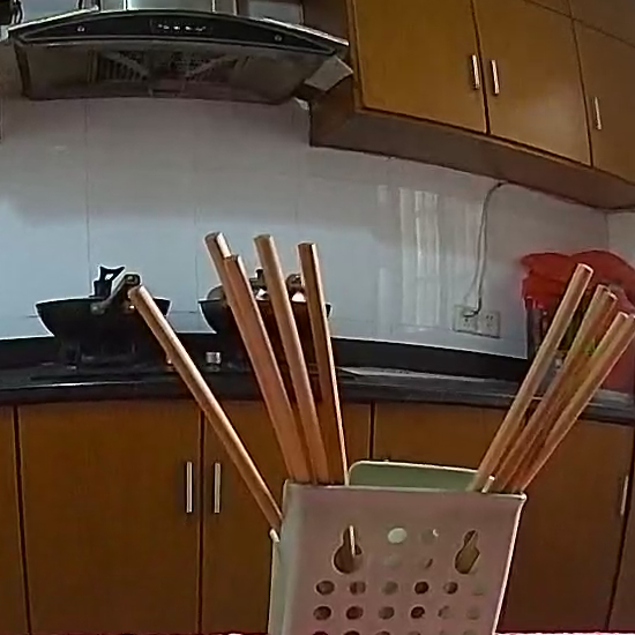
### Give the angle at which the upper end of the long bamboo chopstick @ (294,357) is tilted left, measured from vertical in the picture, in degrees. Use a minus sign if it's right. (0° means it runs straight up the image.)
13

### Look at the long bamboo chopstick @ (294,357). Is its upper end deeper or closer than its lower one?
closer

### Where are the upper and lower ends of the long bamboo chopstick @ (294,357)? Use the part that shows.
(262,234) and (321,482)

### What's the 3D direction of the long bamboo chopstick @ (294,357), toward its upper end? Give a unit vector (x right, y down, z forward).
(-0.16, -0.87, -0.47)

